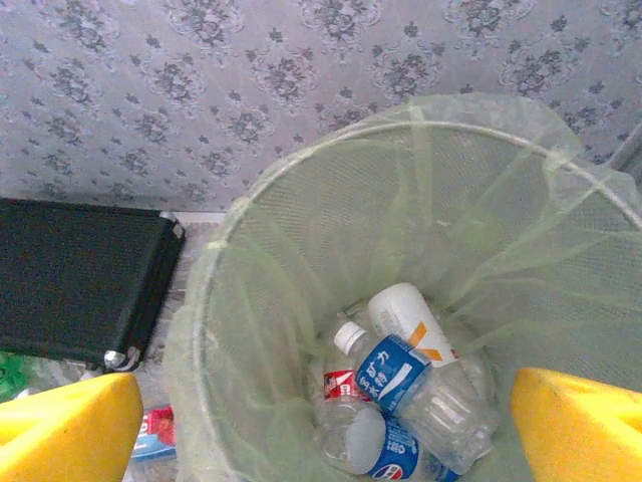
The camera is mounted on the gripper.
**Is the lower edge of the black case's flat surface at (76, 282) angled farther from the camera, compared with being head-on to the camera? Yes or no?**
No

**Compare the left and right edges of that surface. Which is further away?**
Left

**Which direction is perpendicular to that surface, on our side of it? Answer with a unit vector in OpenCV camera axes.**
[-0.10, -0.45, -0.88]

